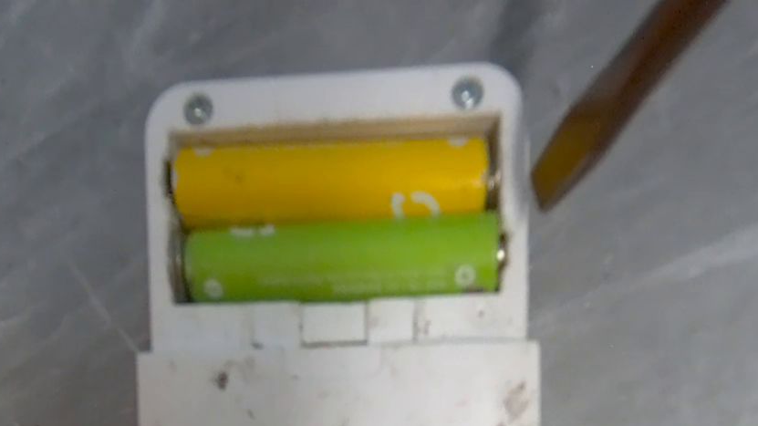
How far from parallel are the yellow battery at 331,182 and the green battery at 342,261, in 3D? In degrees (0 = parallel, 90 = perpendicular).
3 degrees.

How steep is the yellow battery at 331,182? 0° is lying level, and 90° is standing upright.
10 degrees.

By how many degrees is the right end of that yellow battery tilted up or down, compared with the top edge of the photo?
Up by 2 degrees.

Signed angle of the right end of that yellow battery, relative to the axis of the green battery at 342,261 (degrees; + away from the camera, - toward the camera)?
2

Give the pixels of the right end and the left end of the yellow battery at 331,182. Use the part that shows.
489,176 and 172,188

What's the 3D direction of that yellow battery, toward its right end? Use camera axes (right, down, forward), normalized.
[1.00, -0.02, -0.02]

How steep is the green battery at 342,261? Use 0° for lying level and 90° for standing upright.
8 degrees.

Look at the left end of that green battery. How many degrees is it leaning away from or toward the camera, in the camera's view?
Away by 7 degrees.

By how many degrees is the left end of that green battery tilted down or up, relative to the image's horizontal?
Down by 3 degrees.

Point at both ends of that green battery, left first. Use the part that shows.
183,270 and 502,252

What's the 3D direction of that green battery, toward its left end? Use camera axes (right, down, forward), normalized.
[-1.00, 0.05, 0.06]

